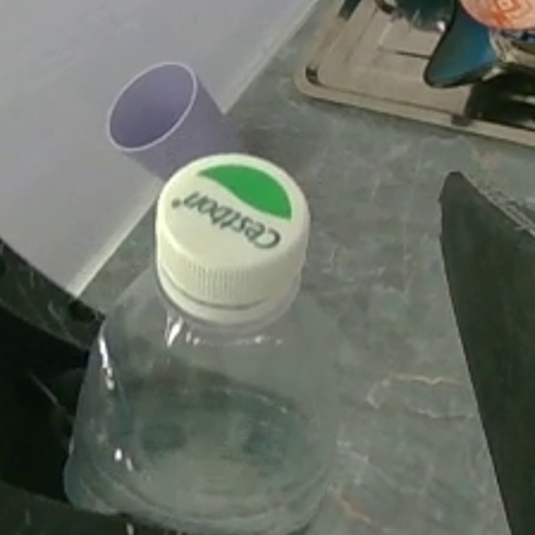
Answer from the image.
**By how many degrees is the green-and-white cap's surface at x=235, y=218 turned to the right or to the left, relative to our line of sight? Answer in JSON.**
{"direction": "right", "degrees": 4}

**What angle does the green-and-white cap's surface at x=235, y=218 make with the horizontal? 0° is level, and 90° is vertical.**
36°

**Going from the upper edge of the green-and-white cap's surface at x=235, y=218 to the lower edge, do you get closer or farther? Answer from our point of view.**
closer

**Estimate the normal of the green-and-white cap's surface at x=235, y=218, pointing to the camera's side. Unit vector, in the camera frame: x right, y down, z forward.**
(0.09, -0.50, -0.86)

